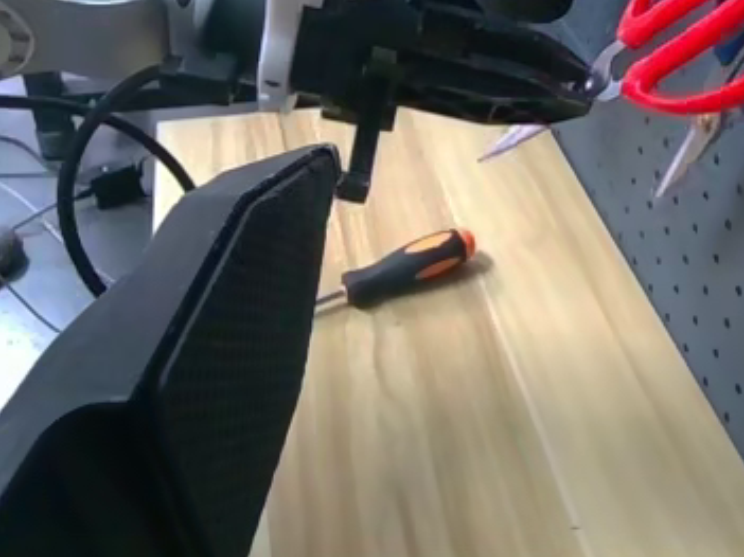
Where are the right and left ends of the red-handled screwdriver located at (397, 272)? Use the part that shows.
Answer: (473, 238) and (317, 307)
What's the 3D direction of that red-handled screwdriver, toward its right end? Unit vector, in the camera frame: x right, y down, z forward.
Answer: (0.91, -0.39, 0.14)
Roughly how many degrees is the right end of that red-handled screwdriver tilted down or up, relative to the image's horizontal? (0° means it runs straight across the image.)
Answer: 24 degrees up
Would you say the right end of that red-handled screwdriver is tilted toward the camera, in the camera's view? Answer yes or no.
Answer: No
